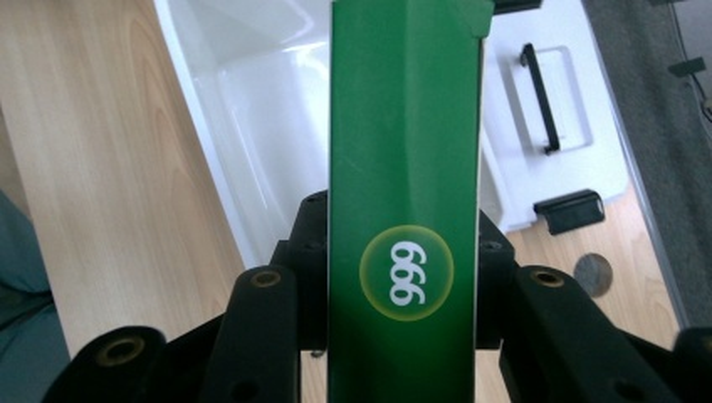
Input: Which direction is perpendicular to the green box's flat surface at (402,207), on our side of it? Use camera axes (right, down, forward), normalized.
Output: (-0.05, 0.05, -1.00)
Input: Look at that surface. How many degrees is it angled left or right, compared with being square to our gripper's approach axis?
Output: Left by 3 degrees.
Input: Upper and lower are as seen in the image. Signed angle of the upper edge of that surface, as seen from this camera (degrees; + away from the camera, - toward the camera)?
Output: -4
